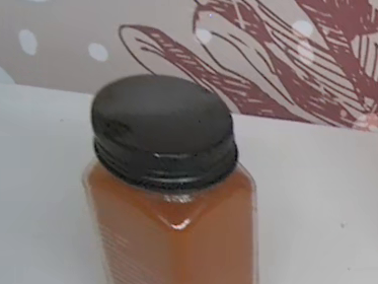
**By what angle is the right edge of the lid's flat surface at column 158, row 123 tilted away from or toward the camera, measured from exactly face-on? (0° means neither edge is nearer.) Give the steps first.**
Normal (right, down, forward): [0.00, -0.76, -0.66]
Result: 2° toward the camera

